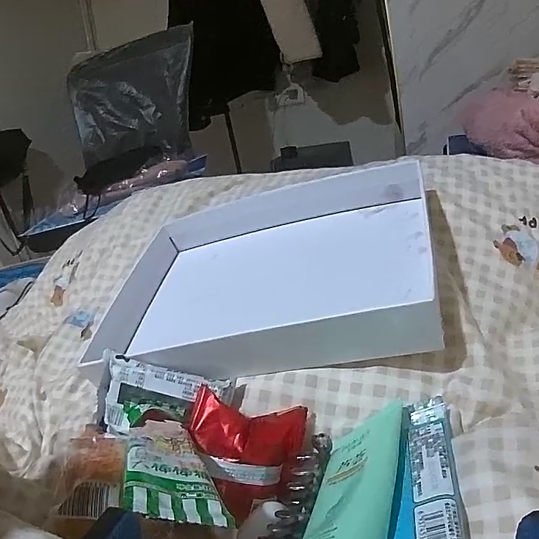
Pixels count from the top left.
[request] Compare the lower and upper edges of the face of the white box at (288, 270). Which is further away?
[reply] Upper
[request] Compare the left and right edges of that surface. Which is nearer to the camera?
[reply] Right
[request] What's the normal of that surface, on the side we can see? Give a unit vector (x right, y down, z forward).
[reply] [-0.39, -0.76, -0.53]
